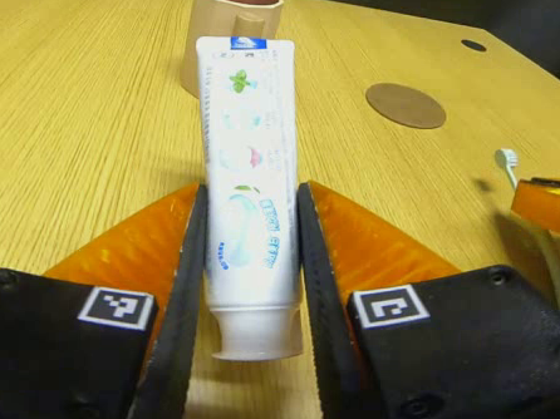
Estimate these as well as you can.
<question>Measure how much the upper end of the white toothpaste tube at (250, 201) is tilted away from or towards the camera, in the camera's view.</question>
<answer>2 degrees away from the camera</answer>
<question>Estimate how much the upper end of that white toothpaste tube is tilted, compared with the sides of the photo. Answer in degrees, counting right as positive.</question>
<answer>-3</answer>
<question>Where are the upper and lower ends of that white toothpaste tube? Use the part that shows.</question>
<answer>(243, 37) and (259, 359)</answer>
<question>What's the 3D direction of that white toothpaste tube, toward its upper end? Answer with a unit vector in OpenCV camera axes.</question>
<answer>x=-0.06, y=-1.00, z=0.00</answer>
